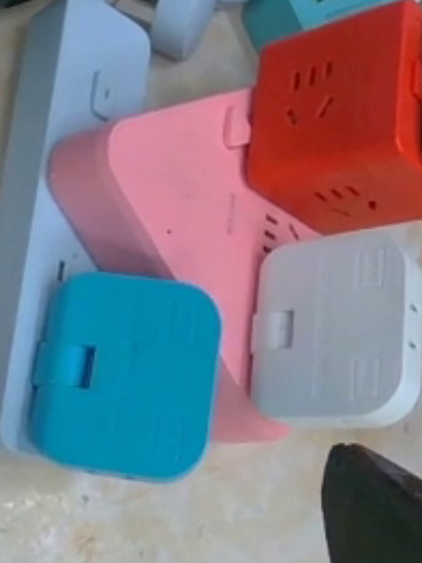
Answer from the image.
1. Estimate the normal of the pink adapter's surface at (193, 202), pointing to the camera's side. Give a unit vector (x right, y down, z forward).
(0.75, -0.17, -0.64)
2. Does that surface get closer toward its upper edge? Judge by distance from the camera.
no
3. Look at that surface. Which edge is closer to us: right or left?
left
